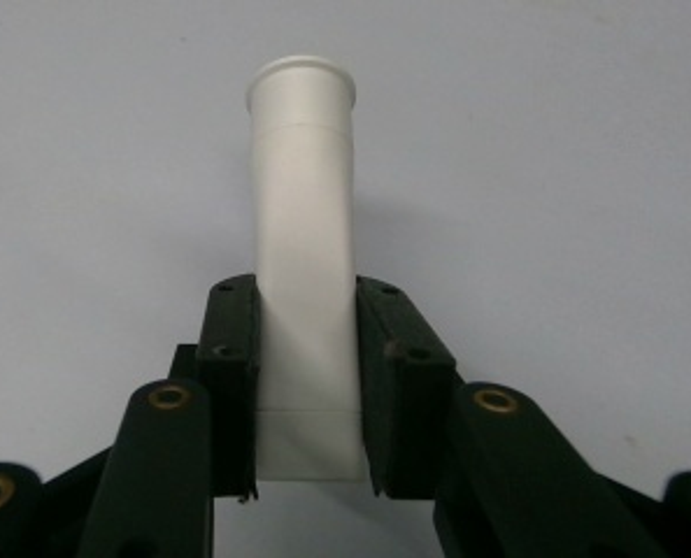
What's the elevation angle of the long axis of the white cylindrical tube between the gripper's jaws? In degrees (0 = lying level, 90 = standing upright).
12 degrees
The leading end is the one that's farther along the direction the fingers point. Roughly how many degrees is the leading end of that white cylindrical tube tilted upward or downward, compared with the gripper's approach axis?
upward by 55 degrees
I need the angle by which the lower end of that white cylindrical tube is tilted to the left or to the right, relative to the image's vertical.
to the right by 1 degree
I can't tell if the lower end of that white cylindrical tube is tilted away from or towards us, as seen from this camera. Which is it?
towards us
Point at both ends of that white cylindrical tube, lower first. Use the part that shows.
(308, 479) and (304, 56)
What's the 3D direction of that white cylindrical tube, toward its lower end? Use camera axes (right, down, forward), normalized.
(0.03, 0.95, -0.30)
